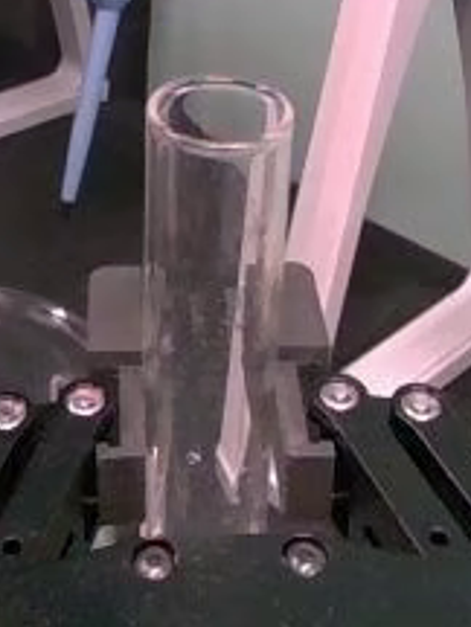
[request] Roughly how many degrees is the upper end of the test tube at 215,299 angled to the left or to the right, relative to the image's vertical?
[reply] 3 degrees to the right
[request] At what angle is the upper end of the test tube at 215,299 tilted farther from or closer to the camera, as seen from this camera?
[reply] 32 degrees closer to the camera
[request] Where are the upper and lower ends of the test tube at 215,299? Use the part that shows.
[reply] 226,79 and 201,544
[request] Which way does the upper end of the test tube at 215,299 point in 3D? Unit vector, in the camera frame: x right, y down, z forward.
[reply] x=0.06, y=-0.85, z=-0.52
